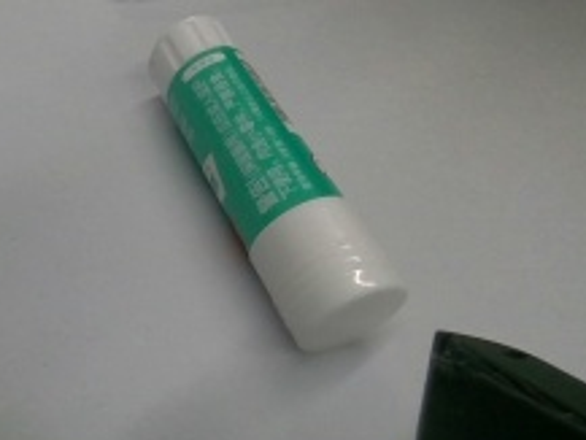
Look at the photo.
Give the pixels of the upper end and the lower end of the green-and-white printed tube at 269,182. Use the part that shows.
170,28 and 366,334
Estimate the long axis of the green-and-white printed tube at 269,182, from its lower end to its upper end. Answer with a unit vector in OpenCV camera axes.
(-0.48, -0.75, 0.46)
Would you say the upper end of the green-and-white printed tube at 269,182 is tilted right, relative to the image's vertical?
nope
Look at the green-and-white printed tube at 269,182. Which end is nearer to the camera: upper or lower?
the lower end
